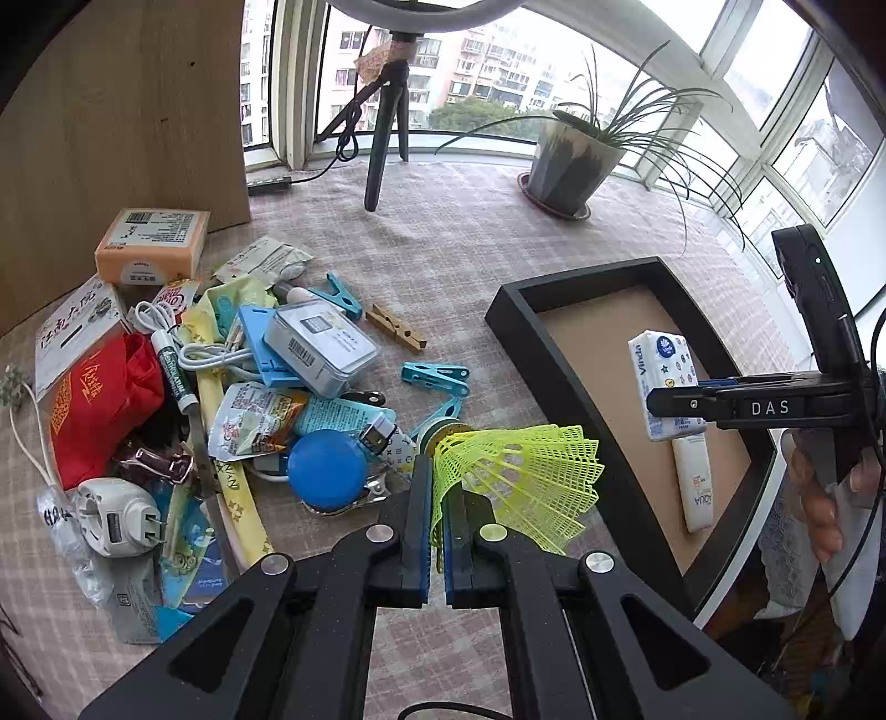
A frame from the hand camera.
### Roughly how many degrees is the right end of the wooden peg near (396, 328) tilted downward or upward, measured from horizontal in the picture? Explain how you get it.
Ends: right (425, 348); left (367, 309)
Result: 34° downward

